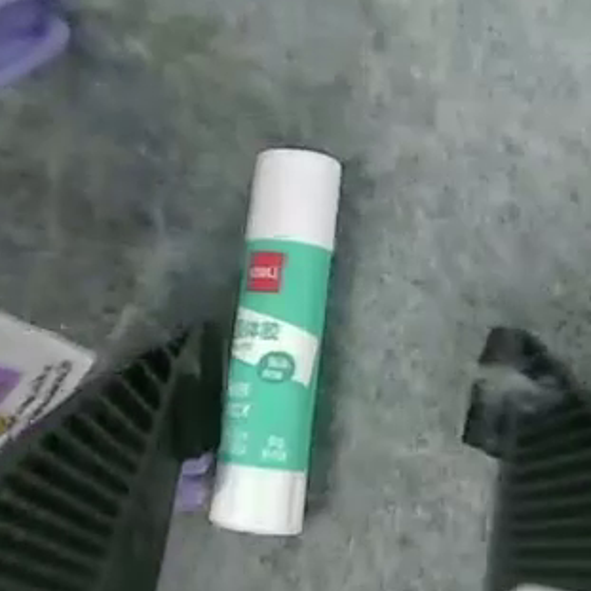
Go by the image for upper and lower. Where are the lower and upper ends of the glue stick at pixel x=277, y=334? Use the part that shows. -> x=252, y=534 and x=300, y=148
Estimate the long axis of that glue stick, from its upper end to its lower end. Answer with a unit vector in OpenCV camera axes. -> (-0.12, 0.98, -0.13)
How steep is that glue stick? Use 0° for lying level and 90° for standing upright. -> 1 degree
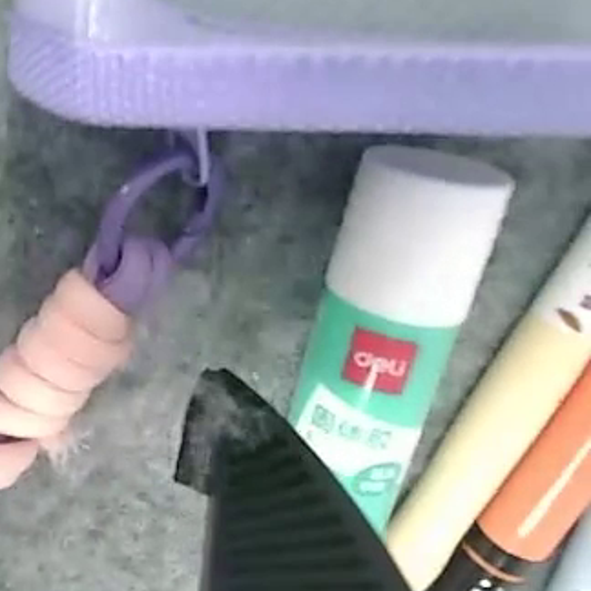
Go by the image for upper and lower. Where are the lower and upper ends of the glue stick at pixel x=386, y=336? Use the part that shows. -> x=329, y=517 and x=443, y=152
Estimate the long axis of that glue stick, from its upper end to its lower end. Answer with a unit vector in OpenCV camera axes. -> (-0.23, 0.91, 0.34)
